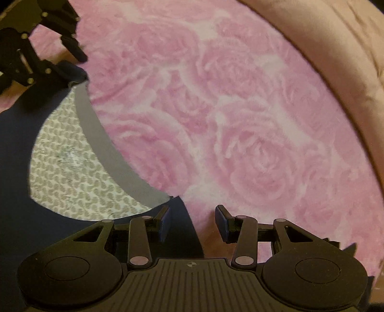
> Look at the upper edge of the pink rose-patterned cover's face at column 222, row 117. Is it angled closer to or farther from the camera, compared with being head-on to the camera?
farther from the camera
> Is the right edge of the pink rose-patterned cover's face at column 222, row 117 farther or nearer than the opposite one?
farther
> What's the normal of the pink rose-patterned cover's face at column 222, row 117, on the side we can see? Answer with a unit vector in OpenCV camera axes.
(0.18, -0.27, -0.95)
